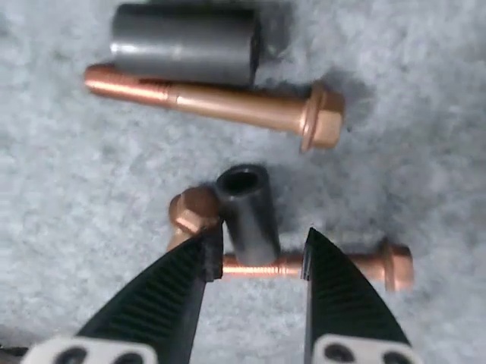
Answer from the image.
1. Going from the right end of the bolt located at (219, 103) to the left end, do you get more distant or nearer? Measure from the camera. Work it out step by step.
Ends: left (84, 78); right (342, 125)
Axis, right to left (right, down, forward): x=-0.97, y=-0.20, z=0.14
Result: more distant
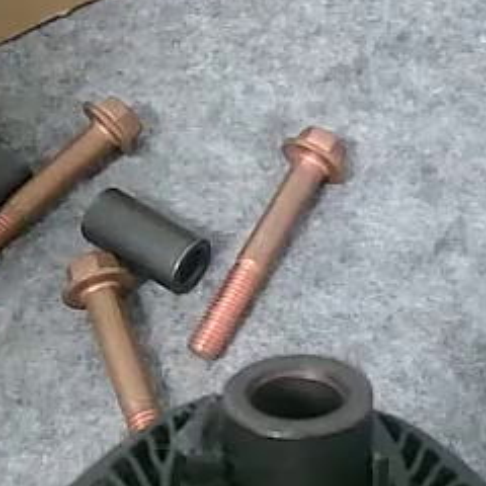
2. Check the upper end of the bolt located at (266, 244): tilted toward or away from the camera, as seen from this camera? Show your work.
Ends: upper (332, 133); lower (200, 356)
Axis, lower to upper (right, down, forward): x=0.50, y=-0.83, z=0.26
Result: away
